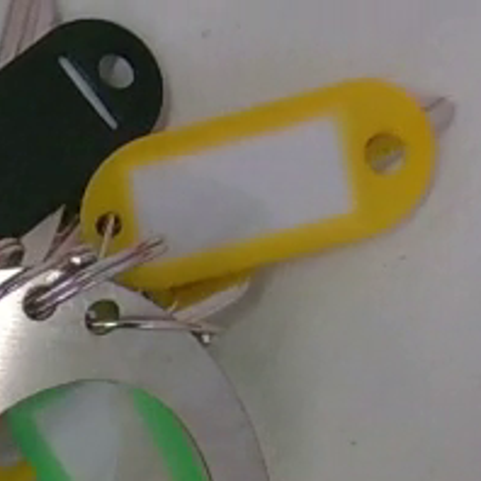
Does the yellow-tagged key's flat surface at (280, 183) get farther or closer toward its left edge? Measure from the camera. Closer.
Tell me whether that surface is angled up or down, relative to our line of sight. Up.
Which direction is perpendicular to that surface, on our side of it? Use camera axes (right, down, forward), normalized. x=0.27, y=-0.14, z=-0.95
